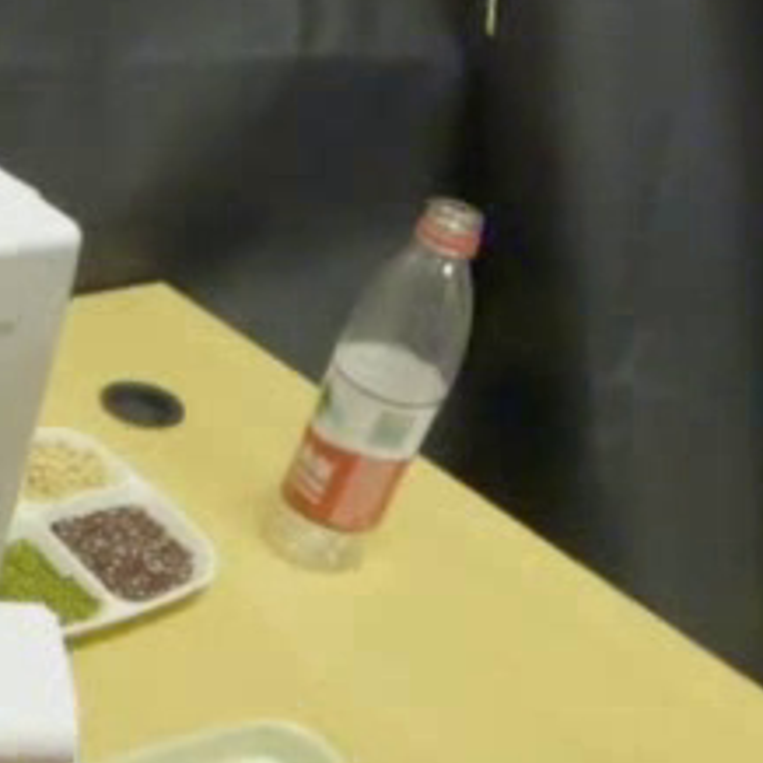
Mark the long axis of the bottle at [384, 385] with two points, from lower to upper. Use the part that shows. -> [298, 565] and [456, 201]
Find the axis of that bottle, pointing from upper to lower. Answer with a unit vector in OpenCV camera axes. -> x=-0.33, y=0.85, z=0.42
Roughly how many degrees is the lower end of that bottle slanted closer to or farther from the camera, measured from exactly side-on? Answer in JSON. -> {"direction": "farther", "degrees": 26}
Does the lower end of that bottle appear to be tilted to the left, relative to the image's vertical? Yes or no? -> yes
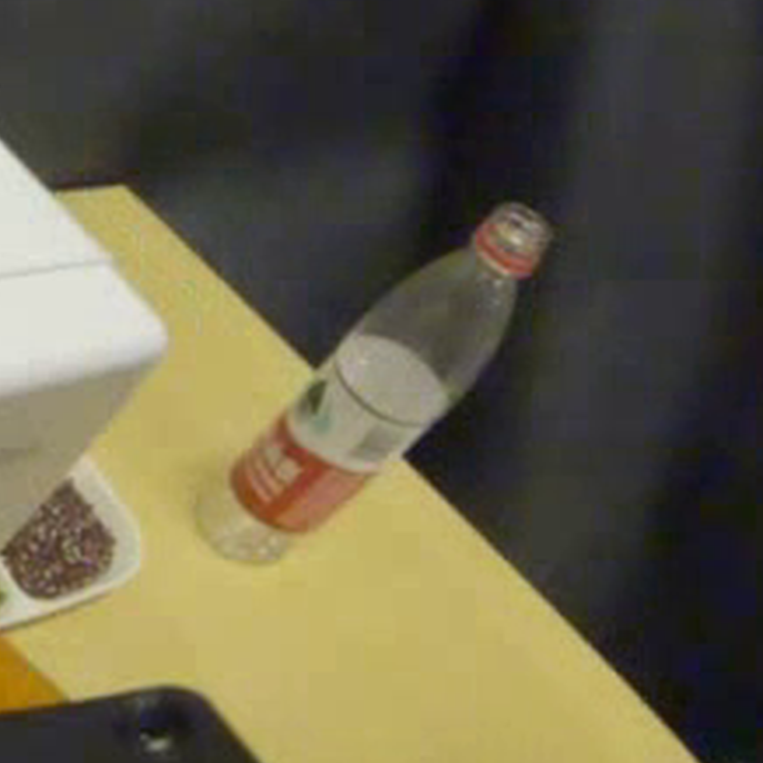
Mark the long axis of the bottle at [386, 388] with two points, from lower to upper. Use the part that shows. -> [213, 546] and [536, 214]
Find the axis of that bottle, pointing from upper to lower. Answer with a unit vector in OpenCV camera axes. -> x=-0.58, y=0.66, z=0.49
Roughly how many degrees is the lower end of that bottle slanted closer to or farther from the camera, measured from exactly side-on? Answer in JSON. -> {"direction": "farther", "degrees": 30}
